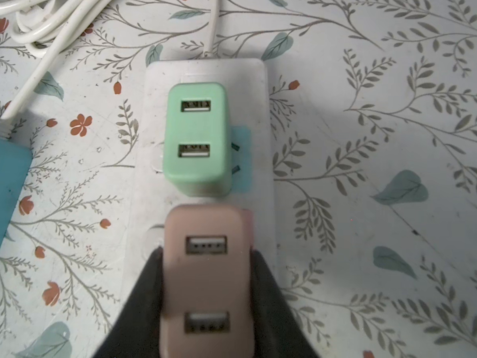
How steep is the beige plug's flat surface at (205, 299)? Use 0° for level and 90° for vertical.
6°
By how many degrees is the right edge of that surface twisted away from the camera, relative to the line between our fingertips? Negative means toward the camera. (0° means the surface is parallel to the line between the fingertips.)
-4
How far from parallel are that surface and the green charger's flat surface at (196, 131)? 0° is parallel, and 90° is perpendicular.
6°
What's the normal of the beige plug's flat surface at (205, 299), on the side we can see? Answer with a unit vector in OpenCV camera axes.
(0.05, -0.04, -1.00)
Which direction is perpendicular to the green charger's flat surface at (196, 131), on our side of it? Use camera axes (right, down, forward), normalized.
(0.02, -0.14, -0.99)
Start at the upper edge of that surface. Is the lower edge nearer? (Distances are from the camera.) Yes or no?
yes
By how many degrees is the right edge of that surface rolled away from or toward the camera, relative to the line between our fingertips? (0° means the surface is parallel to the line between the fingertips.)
6° toward the camera
